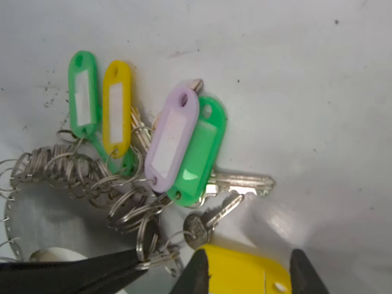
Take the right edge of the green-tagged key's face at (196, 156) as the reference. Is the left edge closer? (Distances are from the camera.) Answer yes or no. No
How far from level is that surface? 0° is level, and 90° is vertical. 5°
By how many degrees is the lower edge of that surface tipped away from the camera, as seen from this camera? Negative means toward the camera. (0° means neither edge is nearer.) 8
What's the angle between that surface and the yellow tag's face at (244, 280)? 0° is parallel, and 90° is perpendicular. 4°
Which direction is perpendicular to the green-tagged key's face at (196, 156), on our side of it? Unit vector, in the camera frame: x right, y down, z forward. x=-0.57, y=0.09, z=-0.81
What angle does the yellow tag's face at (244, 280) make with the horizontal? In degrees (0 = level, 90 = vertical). 1°
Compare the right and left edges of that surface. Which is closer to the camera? Right
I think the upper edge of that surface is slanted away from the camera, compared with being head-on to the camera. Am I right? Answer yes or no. No
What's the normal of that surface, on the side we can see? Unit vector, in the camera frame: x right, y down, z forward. x=-0.58, y=0.16, z=-0.80
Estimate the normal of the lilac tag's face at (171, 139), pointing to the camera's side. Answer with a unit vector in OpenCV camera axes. x=-0.60, y=0.10, z=-0.79
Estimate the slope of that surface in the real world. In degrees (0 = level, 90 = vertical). 4°
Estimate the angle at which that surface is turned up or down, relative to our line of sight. Down by 6°
